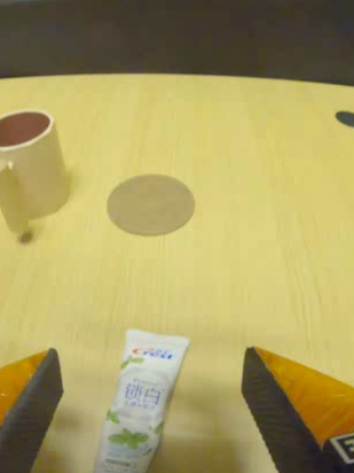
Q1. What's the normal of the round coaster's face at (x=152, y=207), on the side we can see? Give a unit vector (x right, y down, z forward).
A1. x=0.01, y=-0.60, z=-0.80

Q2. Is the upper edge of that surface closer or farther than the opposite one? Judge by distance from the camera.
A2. Farther

